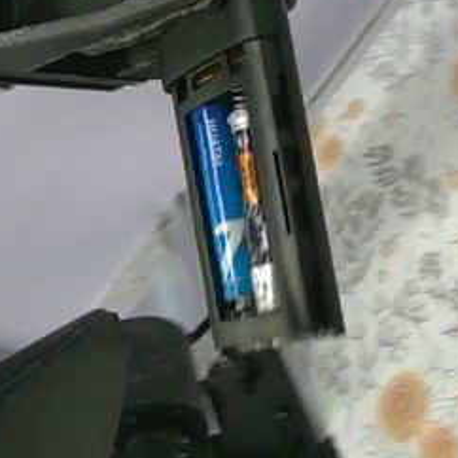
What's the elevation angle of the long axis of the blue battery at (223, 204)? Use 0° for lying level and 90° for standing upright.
23°
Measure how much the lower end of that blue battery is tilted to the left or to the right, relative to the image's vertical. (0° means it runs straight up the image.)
right by 9°
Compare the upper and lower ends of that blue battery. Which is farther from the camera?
upper
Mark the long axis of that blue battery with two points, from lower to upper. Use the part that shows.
(240, 308) and (206, 99)
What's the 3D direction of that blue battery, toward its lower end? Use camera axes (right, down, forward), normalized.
(0.16, 0.98, -0.15)
